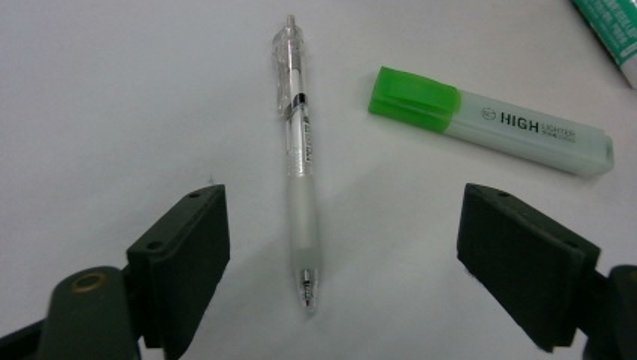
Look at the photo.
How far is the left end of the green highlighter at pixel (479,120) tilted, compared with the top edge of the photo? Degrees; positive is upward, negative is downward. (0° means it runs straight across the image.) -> 18
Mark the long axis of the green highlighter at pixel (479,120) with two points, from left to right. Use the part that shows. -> (374,87) and (614,163)
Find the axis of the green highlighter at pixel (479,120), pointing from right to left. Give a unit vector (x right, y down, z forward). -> x=-0.95, y=-0.31, z=0.02
